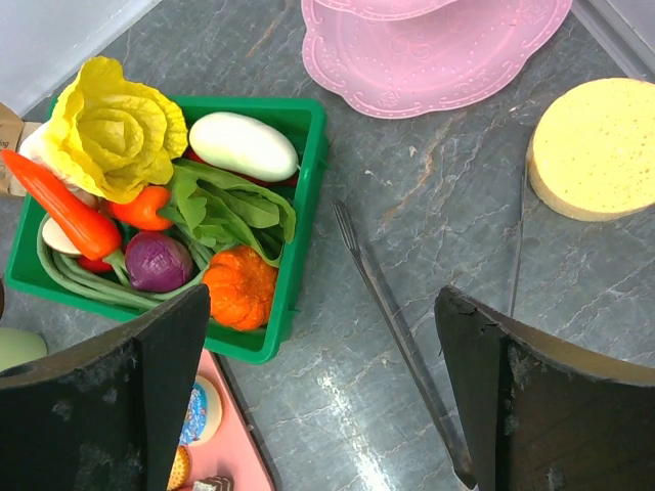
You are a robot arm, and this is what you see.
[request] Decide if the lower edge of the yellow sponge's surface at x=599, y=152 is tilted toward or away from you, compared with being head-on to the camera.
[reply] toward
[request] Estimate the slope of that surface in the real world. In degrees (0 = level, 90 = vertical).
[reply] 1°
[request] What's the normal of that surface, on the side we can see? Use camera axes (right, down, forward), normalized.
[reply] [-0.34, -0.15, -0.93]
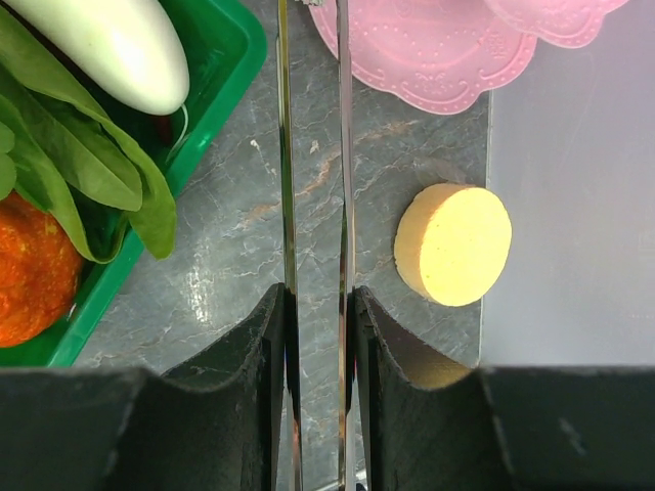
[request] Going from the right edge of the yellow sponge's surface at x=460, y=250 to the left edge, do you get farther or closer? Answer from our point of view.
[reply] closer
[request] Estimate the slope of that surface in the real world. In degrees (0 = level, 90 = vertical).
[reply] 1°
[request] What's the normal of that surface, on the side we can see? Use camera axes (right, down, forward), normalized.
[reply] [0.42, 0.19, -0.89]
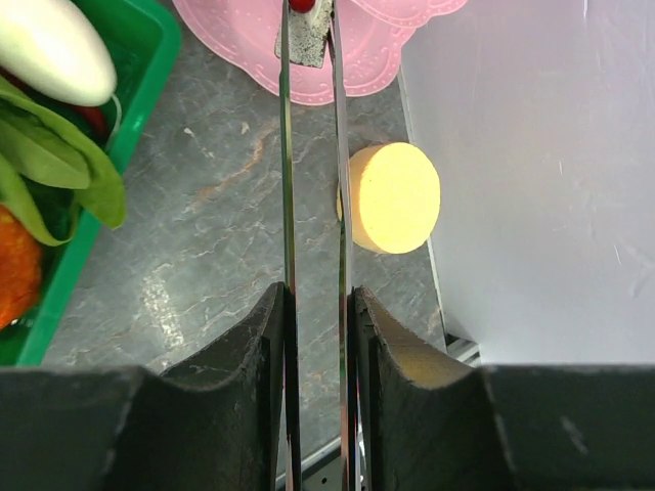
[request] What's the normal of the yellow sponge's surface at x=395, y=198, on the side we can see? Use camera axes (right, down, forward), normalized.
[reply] [0.52, 0.07, -0.85]
